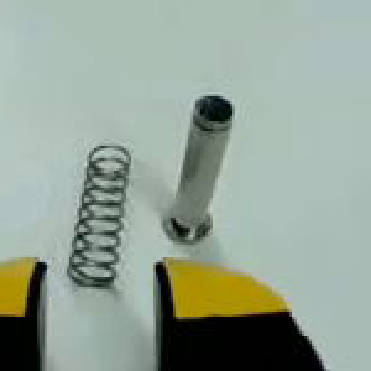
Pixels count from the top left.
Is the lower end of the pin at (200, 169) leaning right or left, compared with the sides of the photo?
left
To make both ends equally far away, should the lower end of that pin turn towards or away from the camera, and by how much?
turn it towards the camera by 51°
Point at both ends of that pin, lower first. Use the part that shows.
(182, 243) and (217, 95)
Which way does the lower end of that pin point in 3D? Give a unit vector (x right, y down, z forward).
(-0.12, 0.61, 0.79)
